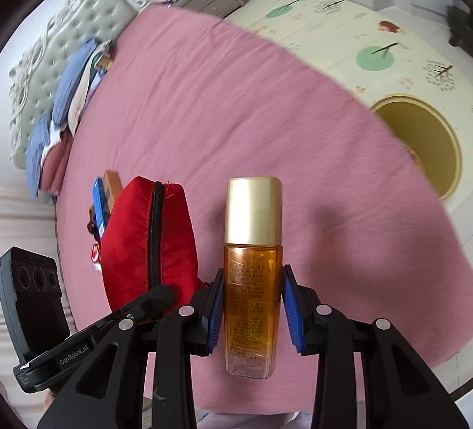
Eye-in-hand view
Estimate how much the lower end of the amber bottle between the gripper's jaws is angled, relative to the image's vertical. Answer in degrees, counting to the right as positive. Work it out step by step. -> Ends: lower 251,379; upper 253,176
Result: -1
